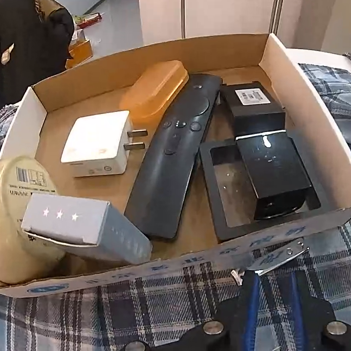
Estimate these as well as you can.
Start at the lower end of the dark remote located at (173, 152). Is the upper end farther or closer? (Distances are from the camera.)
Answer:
farther
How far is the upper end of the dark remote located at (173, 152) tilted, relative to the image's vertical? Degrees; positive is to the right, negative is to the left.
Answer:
22
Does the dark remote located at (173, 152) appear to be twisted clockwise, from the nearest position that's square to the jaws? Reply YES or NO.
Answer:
YES
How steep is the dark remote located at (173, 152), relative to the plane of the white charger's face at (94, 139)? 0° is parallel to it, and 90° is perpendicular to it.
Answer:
0°
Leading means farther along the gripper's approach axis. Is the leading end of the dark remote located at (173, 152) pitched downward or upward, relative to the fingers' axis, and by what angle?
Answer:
49° up
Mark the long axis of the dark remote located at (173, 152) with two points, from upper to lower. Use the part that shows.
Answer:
(210, 73) and (144, 236)
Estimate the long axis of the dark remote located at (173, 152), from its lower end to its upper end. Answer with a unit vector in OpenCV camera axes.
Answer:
[0.29, -0.83, 0.48]
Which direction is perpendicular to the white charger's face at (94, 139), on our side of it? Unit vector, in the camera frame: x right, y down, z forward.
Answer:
[-0.15, -0.53, -0.84]
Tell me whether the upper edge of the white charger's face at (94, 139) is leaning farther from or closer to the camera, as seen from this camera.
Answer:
farther
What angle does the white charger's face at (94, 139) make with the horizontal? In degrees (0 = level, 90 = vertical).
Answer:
4°
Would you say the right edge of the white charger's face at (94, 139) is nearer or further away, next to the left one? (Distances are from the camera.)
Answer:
nearer
